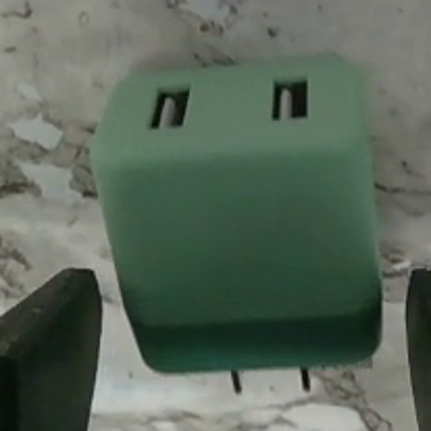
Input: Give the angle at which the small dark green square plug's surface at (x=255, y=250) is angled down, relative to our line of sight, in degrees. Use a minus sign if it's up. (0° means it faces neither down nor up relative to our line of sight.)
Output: 36
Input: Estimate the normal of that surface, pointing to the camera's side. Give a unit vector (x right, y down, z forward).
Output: [-0.08, 0.56, -0.82]
